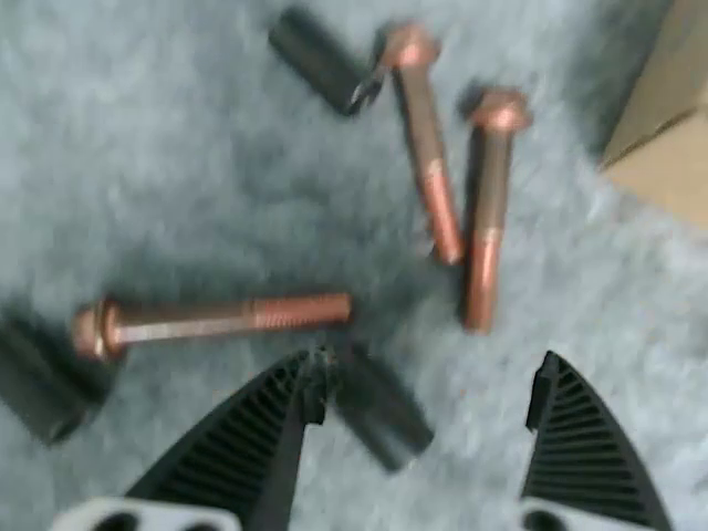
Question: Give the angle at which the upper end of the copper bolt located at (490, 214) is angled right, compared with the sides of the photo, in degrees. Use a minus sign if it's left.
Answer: 7

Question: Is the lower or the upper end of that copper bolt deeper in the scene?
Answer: the upper end

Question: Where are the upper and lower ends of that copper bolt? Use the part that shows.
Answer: (505, 88) and (475, 332)

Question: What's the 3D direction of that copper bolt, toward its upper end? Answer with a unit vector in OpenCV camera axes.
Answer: x=0.14, y=-0.98, z=0.10

